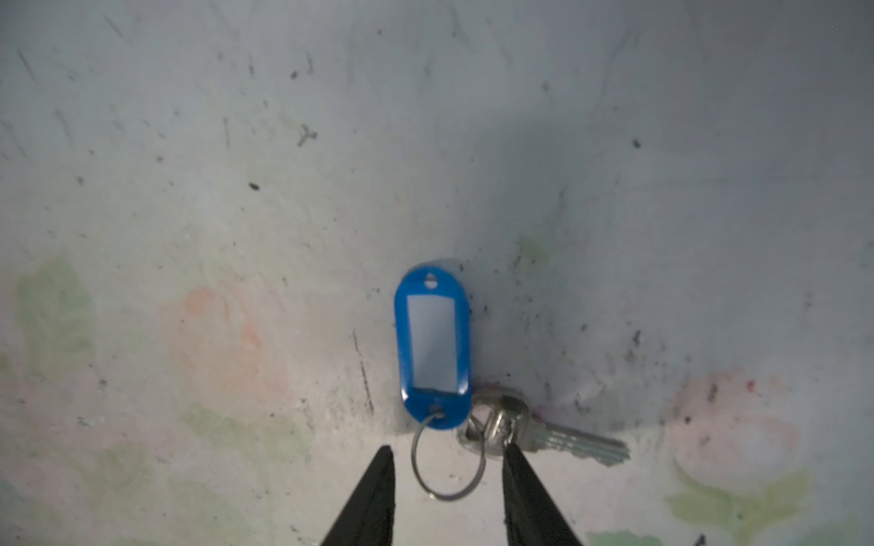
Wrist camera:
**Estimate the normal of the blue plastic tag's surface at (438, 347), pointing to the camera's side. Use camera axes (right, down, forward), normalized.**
[-0.16, 0.25, -0.95]

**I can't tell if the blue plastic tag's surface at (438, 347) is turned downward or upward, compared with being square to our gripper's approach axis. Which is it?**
Up

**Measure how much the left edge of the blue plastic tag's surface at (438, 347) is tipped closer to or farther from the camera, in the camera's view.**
10° farther

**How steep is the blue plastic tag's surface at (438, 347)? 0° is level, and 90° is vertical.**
3°

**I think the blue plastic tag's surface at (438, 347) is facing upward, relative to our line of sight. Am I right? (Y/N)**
N

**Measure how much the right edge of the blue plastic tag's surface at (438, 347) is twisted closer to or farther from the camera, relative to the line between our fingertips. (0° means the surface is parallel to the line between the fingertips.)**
8° closer

